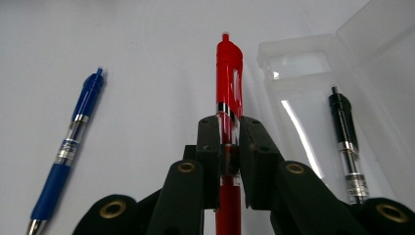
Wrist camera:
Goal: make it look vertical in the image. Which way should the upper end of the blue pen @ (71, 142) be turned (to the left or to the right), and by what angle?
turn it left by 22°
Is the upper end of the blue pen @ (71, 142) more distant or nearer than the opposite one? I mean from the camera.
more distant
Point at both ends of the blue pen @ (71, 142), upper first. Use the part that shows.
(100, 68) and (34, 234)
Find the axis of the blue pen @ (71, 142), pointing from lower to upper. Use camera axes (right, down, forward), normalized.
(0.10, -0.90, 0.43)
